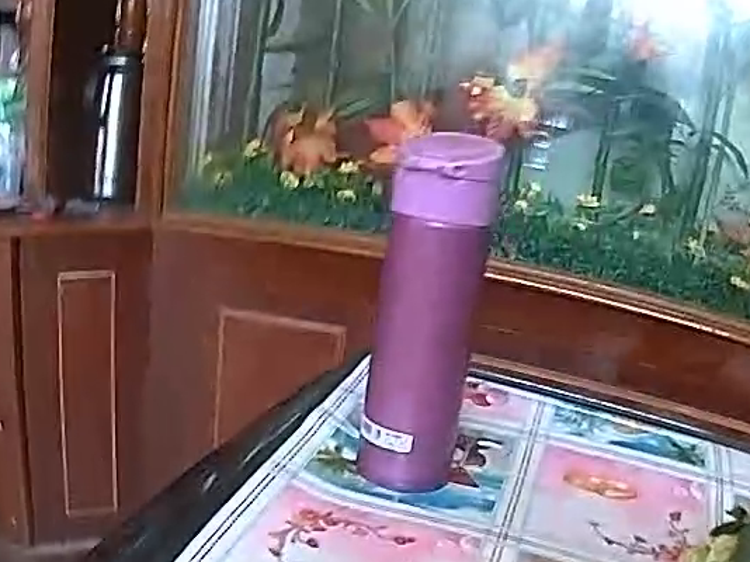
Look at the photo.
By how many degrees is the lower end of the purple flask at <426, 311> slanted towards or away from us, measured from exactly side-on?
Away from us by 15°.

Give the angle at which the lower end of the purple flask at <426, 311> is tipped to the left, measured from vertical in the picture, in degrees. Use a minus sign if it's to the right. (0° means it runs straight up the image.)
9

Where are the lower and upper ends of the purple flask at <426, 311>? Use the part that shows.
<396, 491> and <454, 132>

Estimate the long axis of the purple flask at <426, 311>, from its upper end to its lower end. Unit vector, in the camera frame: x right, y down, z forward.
(-0.13, 0.97, 0.22)

